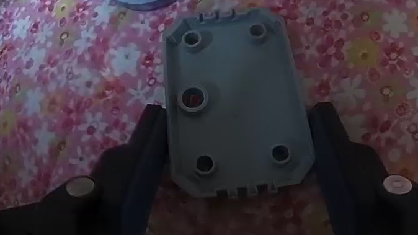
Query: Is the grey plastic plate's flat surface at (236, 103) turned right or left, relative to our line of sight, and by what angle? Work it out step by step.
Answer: Normal (right, down, forward): [-0.15, -0.30, -0.94]
Result: 5 deg left
